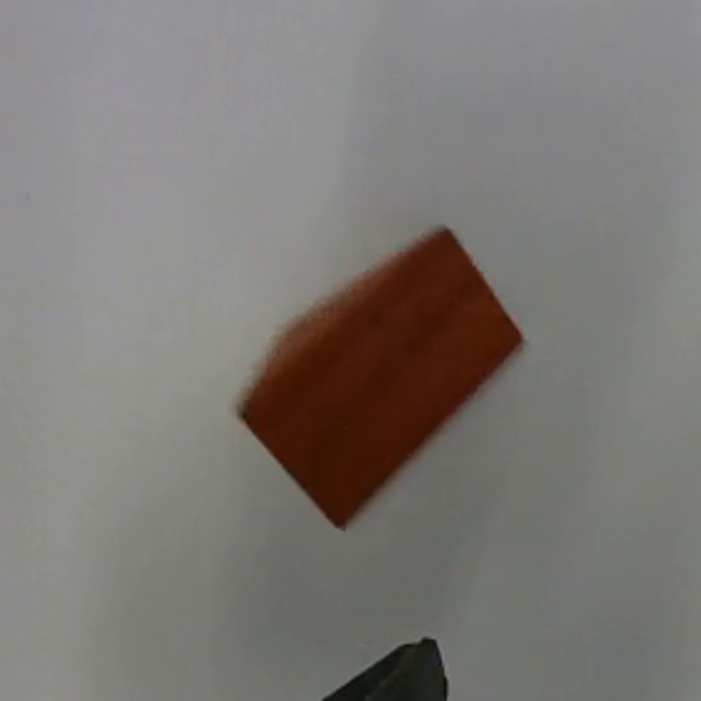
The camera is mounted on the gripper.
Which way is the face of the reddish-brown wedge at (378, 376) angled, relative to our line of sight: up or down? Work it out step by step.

Normal (right, down, forward): [0.42, -0.17, -0.89]
Result: Up.

